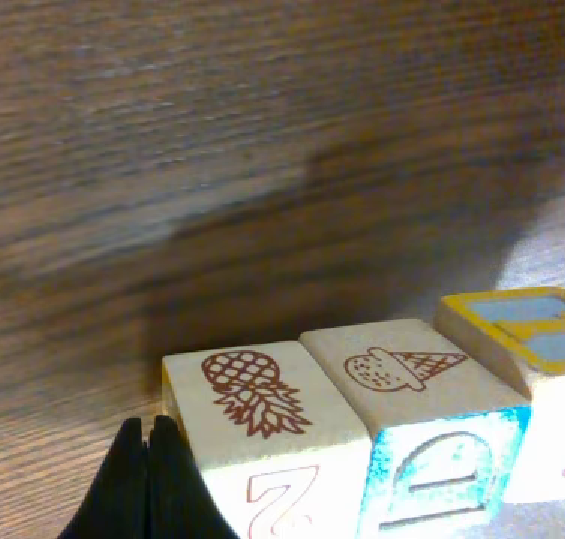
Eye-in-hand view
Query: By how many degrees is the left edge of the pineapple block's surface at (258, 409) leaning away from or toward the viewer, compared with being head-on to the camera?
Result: 7 degrees toward the viewer
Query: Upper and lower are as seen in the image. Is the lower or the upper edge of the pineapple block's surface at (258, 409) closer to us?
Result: the lower edge
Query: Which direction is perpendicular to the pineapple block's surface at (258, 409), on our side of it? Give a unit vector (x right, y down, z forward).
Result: (0.09, -0.86, -0.50)
